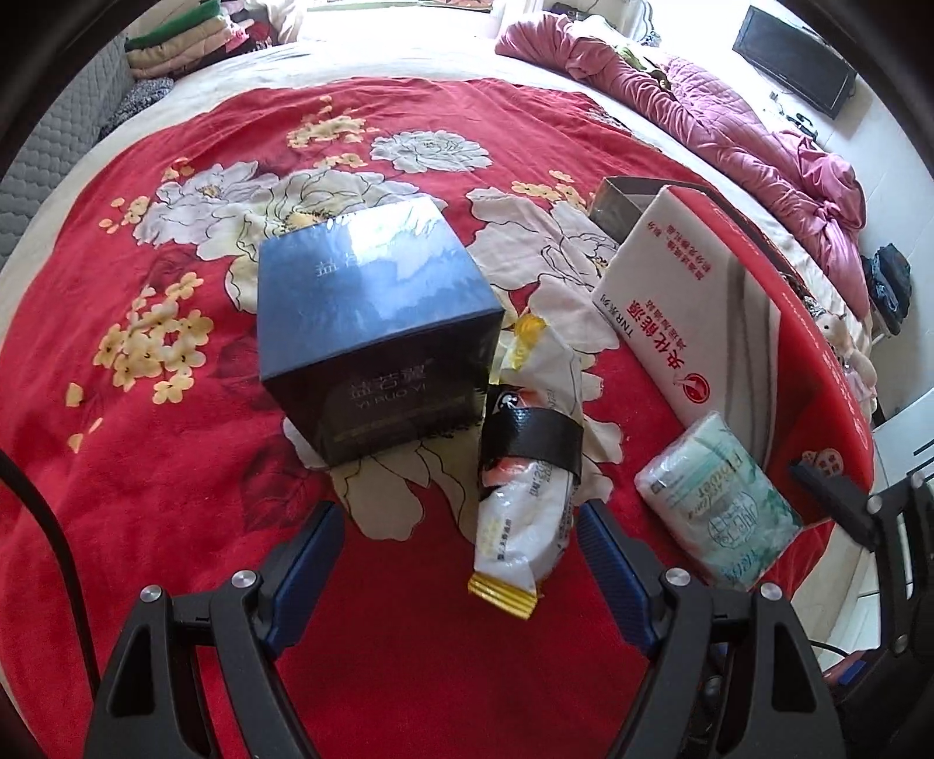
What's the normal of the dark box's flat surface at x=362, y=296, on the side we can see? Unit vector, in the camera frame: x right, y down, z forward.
[0.07, -0.51, -0.86]
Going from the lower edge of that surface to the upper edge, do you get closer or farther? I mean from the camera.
Farther
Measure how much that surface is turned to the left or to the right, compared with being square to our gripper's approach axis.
4° right
